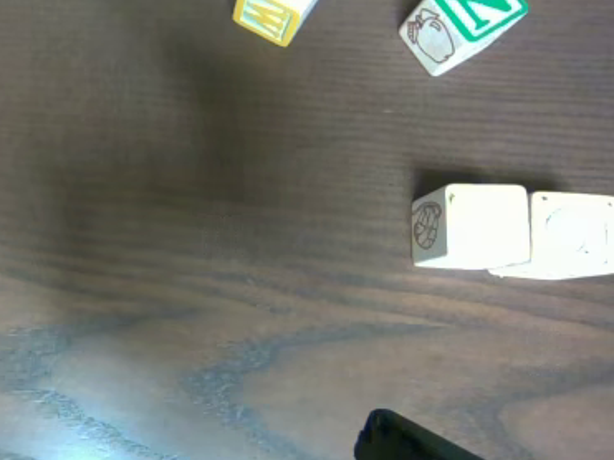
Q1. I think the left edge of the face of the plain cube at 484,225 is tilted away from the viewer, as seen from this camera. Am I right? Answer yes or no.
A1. no

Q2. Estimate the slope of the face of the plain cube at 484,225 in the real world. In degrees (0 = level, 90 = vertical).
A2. 1°

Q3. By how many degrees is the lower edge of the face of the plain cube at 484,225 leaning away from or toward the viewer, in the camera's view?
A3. 11° toward the viewer

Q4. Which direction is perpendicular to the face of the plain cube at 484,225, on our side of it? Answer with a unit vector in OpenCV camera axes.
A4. x=0.26, y=-0.16, z=-0.95

